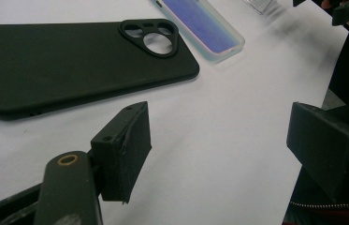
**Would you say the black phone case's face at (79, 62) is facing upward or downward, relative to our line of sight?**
upward

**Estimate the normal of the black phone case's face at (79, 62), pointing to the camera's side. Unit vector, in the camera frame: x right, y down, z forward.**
x=0.28, y=-0.46, z=-0.84

